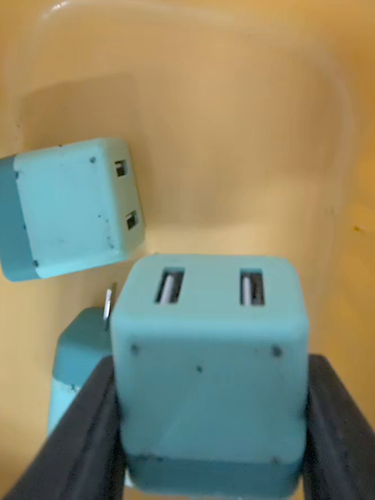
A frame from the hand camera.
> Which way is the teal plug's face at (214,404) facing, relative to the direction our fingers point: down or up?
Up
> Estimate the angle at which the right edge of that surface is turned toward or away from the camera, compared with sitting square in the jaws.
4° toward
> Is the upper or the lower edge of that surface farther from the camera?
Lower
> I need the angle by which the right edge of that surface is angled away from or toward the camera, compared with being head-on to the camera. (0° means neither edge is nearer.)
6° toward
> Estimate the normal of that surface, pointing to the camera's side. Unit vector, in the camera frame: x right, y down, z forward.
x=-0.14, y=0.37, z=-0.92
